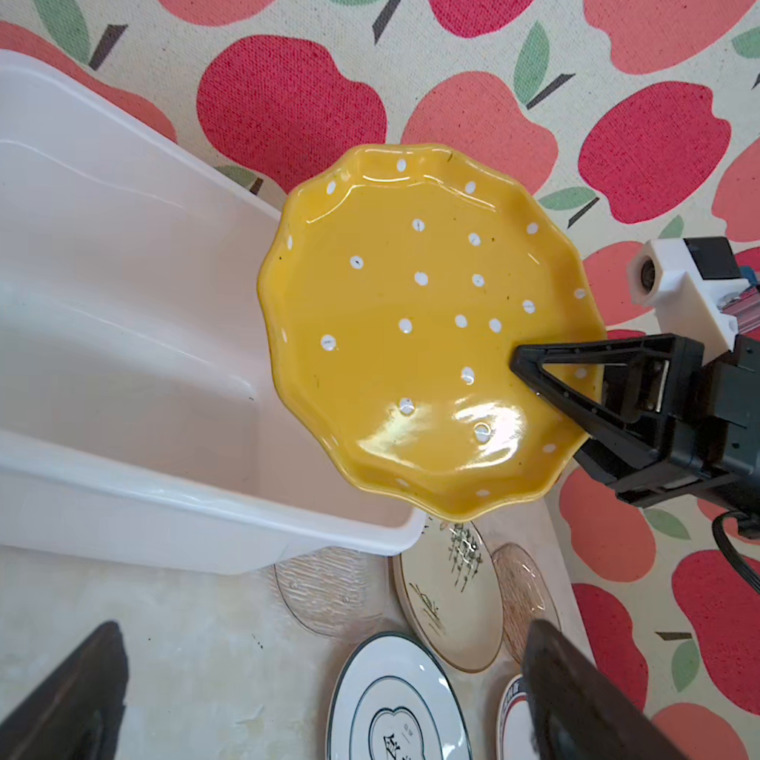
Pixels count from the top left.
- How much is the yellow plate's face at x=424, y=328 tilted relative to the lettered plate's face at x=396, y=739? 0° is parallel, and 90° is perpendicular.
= 35°
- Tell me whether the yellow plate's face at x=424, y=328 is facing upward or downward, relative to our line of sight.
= Upward
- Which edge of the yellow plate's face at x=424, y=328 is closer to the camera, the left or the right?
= The left edge
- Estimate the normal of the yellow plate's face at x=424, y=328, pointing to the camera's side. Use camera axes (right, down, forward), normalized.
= x=0.30, y=-0.22, z=-0.93
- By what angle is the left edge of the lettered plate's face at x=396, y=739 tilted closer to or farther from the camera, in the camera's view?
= Closer to the camera by 47°
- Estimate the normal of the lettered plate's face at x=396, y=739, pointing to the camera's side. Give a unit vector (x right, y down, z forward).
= x=0.71, y=-0.46, z=-0.54
